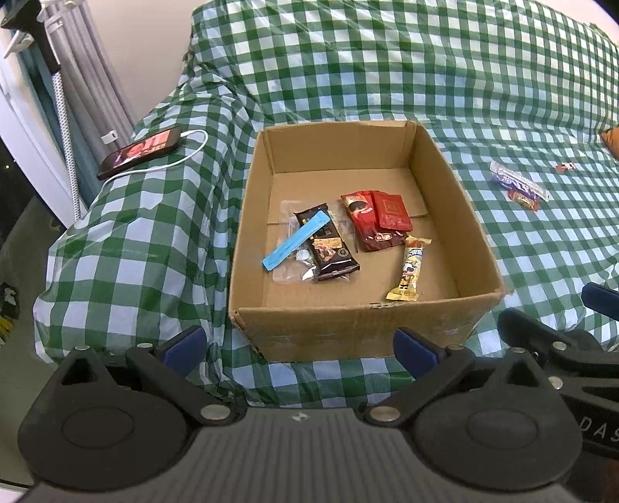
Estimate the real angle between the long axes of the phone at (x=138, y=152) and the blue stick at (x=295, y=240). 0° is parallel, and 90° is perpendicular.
26 degrees
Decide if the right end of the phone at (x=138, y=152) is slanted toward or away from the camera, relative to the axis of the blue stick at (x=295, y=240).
toward
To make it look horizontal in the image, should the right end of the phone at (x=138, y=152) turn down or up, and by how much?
turn it 23 degrees down
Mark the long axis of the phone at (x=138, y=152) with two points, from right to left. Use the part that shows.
(x=183, y=135) and (x=95, y=172)
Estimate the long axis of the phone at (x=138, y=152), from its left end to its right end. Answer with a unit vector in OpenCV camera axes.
x=0.96, y=-0.27, z=0.11
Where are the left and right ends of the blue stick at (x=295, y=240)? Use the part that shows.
(x=264, y=268) and (x=326, y=213)
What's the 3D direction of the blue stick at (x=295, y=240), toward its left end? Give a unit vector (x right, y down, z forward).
x=-0.74, y=0.66, z=-0.11
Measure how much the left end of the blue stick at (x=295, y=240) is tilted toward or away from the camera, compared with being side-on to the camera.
6 degrees toward
